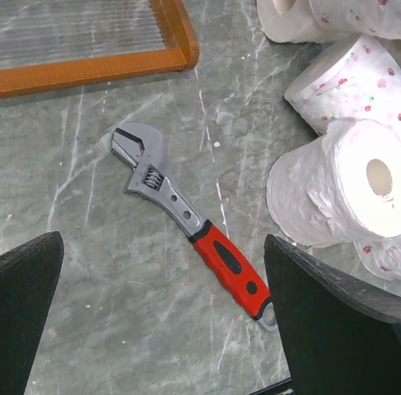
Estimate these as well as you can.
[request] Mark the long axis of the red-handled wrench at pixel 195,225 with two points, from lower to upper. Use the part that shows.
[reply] 279,328 and 116,128
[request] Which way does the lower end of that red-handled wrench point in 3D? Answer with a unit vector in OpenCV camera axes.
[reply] [0.62, 0.77, 0.15]
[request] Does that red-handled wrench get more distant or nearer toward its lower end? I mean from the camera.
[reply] more distant
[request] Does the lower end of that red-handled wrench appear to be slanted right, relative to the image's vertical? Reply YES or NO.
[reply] YES
